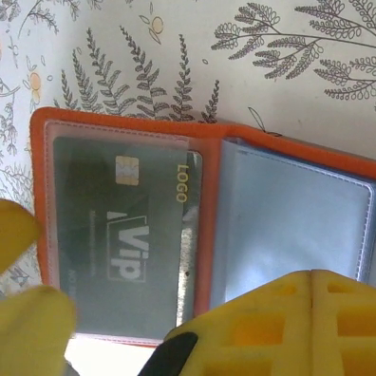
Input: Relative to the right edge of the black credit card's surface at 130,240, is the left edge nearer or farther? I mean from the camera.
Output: Farther
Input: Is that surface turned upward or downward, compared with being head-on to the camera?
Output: Down
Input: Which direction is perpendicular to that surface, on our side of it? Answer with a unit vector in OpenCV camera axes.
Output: (-0.27, 0.34, -0.90)
